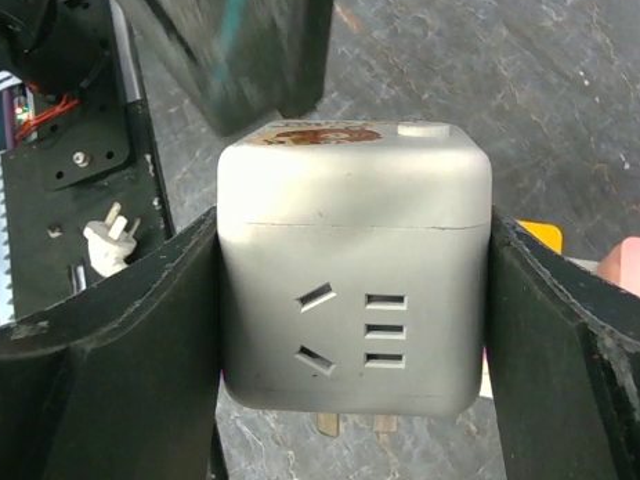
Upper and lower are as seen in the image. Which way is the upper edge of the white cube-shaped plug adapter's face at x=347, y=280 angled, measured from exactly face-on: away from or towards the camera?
Towards

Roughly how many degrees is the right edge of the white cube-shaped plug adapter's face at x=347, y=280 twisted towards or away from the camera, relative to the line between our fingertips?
Towards by 4°

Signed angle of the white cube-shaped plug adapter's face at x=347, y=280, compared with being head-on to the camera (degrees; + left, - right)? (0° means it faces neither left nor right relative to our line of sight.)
5

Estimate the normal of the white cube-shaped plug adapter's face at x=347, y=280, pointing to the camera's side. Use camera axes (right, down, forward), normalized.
x=-0.13, y=0.22, z=-0.97

